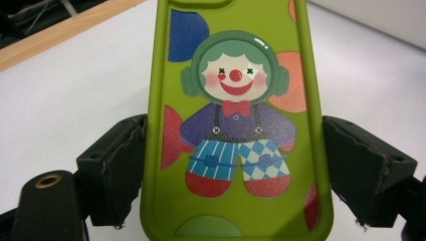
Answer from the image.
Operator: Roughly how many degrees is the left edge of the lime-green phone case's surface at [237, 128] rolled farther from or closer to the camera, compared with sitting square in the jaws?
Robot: 0 degrees
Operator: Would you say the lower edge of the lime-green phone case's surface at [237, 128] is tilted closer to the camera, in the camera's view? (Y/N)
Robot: Y
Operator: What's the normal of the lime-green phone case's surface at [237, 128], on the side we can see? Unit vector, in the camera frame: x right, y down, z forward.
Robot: (0.00, -0.25, -0.97)
